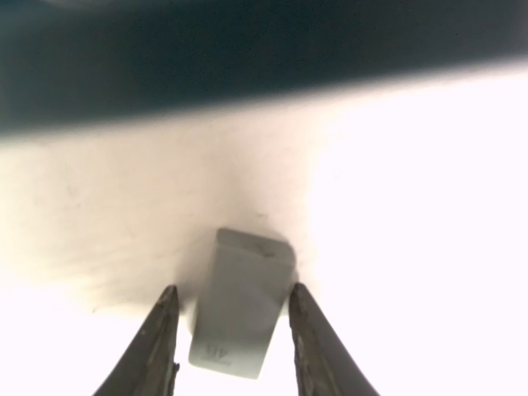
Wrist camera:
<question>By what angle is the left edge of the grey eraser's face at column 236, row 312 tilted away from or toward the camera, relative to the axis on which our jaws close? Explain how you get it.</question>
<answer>Normal (right, down, forward): [0.02, 0.42, -0.91]
Line between the fingertips: [1.00, -0.01, 0.10]
Result: 4° away.</answer>
